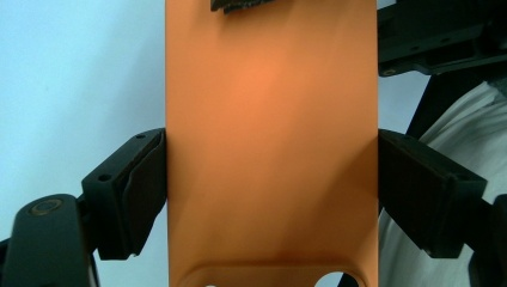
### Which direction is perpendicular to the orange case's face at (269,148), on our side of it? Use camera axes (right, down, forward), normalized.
(0.04, 0.02, -1.00)

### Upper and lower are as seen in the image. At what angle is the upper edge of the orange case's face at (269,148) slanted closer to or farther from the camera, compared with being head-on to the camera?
2 degrees closer.

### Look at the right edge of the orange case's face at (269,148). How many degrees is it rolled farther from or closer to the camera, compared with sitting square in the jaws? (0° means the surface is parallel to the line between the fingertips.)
2 degrees farther.

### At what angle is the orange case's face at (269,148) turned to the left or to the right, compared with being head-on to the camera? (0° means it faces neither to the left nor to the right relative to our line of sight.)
6 degrees right.

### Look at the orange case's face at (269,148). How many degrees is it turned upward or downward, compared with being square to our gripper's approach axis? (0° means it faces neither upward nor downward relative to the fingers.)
16 degrees up.

